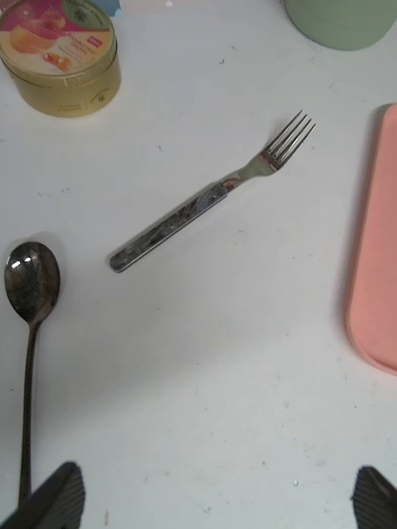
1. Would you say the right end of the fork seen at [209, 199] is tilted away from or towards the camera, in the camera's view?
Away.
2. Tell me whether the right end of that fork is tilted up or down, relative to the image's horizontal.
Up.
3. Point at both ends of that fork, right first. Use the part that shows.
[315, 127] and [109, 265]
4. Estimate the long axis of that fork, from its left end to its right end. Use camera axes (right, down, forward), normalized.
[0.77, -0.54, 0.34]
